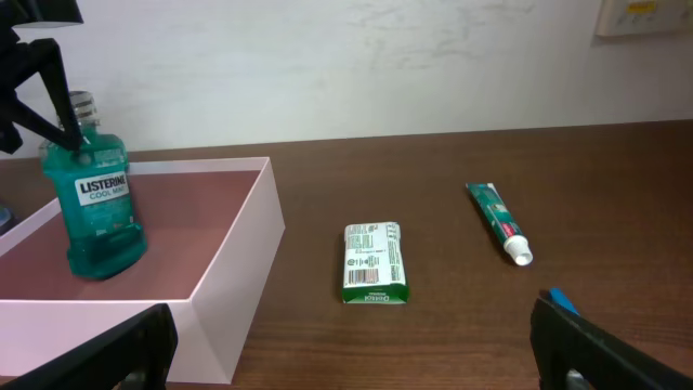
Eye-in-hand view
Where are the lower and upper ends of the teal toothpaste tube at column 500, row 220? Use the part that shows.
column 527, row 264 and column 475, row 179
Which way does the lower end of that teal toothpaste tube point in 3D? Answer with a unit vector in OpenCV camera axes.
[-0.03, 0.50, -0.86]
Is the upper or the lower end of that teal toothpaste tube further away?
upper
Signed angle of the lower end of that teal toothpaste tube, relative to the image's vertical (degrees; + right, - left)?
31
